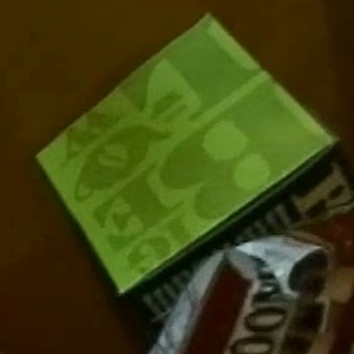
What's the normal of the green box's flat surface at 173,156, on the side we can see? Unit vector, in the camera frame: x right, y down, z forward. (-0.45, -0.59, -0.67)
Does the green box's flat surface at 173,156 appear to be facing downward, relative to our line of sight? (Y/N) N
